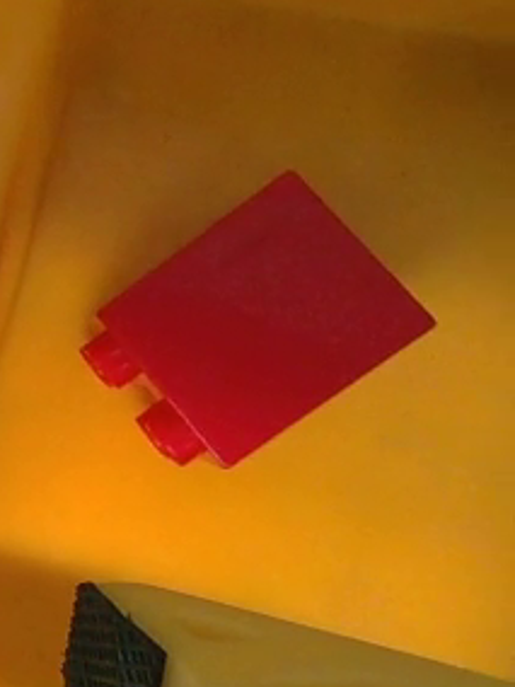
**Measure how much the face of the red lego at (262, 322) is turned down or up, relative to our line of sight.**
4° up.

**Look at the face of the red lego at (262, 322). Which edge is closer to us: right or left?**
Left.

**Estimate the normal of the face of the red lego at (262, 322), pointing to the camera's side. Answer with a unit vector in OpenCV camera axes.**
(0.22, -0.05, -0.97)

